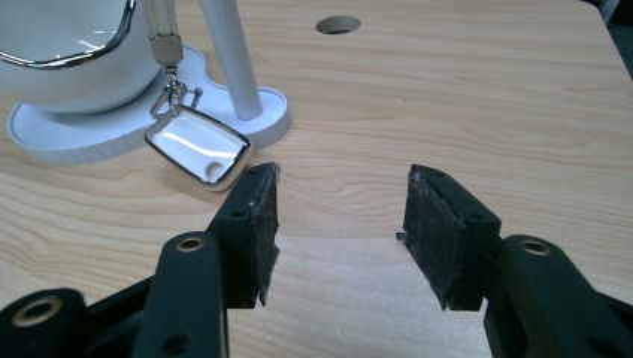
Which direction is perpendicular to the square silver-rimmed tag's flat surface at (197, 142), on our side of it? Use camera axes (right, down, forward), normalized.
(-0.14, -0.30, -0.94)
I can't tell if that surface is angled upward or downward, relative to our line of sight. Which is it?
upward
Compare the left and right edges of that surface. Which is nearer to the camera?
the right edge
